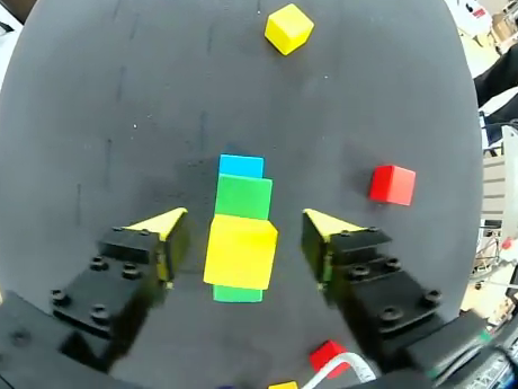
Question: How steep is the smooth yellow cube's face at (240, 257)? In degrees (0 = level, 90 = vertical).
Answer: 0°

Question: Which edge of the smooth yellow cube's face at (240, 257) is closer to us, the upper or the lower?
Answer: Upper

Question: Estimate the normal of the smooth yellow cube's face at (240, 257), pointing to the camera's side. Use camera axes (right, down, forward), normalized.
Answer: [0.12, 0.07, -0.99]

